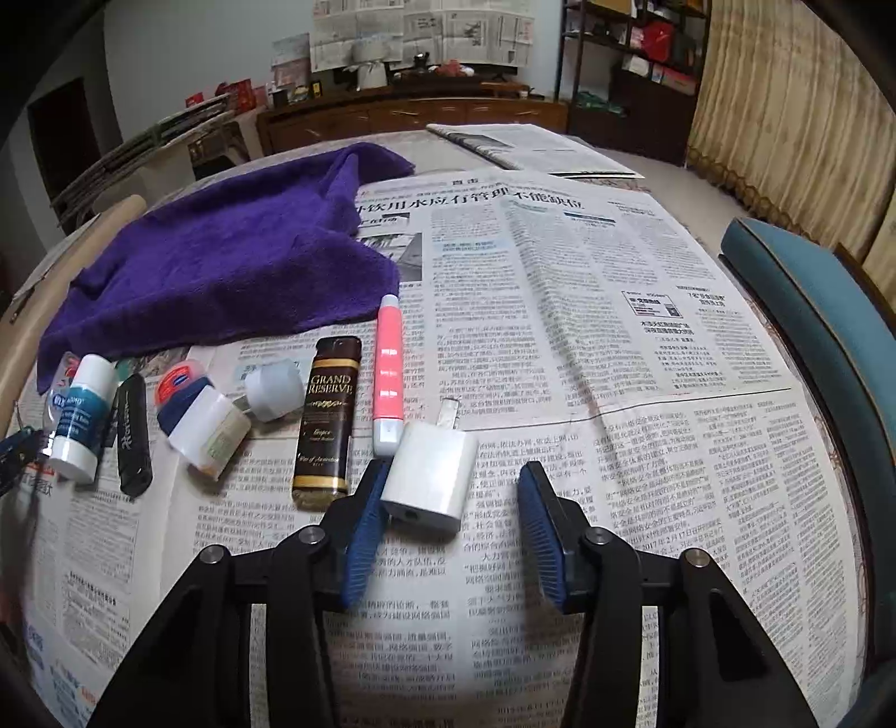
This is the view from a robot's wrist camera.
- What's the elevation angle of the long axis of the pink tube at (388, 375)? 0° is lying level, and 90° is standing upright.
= 3°
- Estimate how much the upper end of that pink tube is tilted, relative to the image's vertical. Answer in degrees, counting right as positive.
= 1
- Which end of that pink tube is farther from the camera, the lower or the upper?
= Upper
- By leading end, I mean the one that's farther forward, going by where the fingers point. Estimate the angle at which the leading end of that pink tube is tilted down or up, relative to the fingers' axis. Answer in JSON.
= {"direction": "up", "degrees": 42}
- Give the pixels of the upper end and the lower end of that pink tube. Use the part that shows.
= (391, 294) and (387, 456)
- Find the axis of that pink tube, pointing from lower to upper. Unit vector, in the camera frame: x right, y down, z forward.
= (-0.08, -0.81, 0.59)
